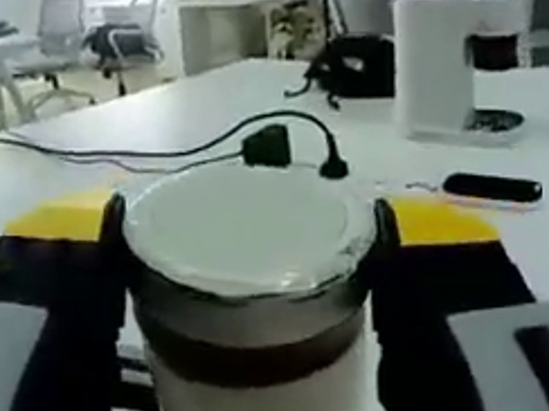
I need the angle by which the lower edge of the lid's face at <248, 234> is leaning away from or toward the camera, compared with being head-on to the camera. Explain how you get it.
Normal (right, down, forward): x=0.01, y=-0.80, z=-0.60
Result: 49° toward
